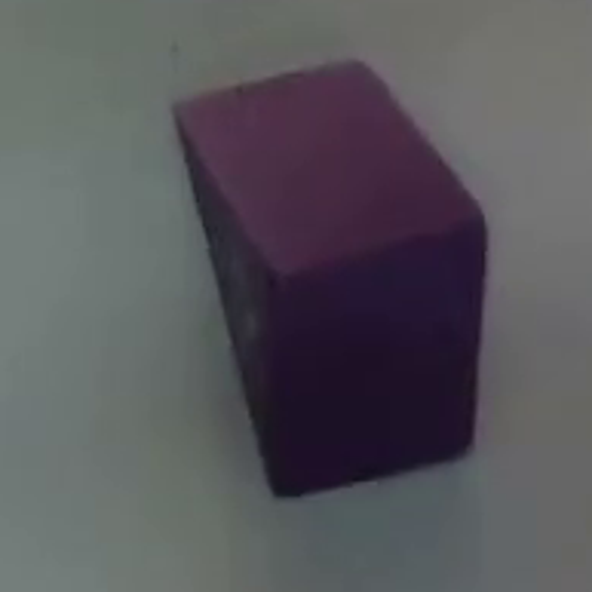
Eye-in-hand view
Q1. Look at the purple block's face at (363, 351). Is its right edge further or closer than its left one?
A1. further

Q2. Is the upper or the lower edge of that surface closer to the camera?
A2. upper

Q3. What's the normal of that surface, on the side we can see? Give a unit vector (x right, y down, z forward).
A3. [0.30, 0.72, -0.63]

